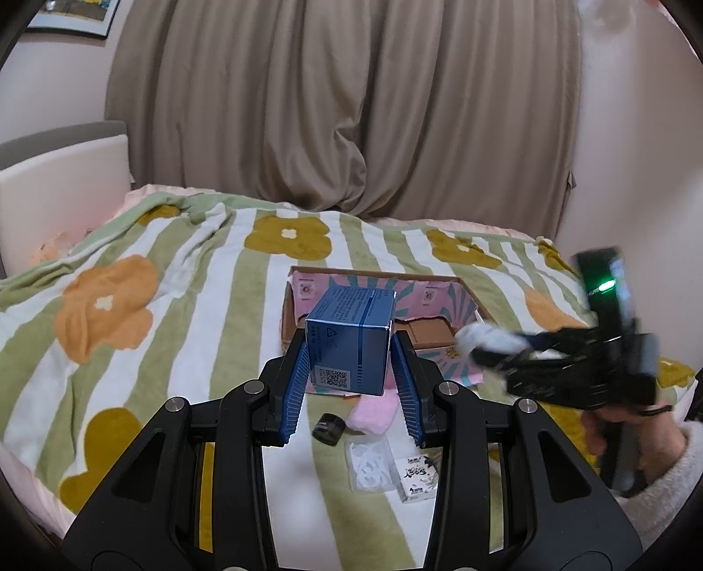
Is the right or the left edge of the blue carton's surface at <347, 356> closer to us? right
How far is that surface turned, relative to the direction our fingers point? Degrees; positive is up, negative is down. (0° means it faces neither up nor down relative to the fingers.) -2
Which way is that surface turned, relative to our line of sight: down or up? down
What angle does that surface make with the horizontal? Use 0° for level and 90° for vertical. 78 degrees
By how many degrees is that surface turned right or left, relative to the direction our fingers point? left by 11 degrees
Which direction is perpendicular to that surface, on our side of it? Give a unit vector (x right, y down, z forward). [-0.18, 0.34, -0.92]
